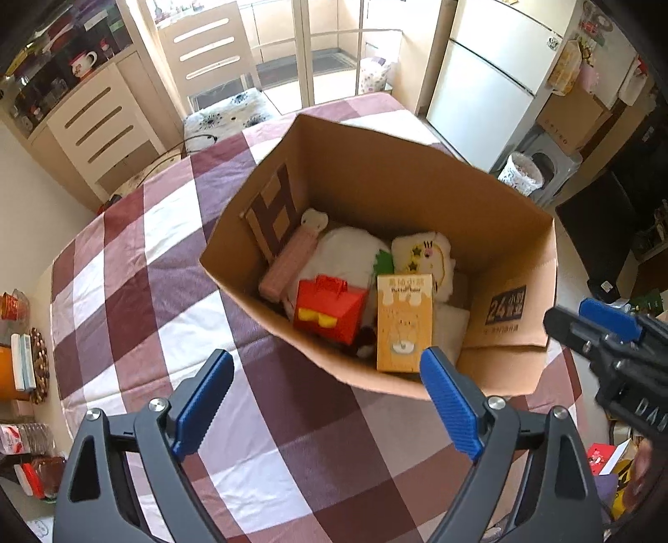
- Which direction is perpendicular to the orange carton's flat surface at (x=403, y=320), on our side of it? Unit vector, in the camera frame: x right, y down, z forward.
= [-0.42, -0.07, -0.91]
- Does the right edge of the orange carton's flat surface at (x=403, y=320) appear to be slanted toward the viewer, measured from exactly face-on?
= Yes.
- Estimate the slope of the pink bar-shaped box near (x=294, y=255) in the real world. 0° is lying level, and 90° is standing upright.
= 14°.
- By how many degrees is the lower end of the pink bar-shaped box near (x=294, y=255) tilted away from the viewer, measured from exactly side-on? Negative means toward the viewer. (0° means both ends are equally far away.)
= -32
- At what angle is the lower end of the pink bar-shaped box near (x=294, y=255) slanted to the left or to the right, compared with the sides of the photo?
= 32° left.
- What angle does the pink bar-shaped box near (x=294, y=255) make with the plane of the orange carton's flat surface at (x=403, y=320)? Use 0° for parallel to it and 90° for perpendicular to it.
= 36°.
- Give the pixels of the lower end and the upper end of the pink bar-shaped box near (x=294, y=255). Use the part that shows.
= (x=267, y=300) and (x=322, y=211)
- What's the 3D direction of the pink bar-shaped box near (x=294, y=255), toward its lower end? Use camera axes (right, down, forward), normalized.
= [-0.37, 0.76, -0.53]
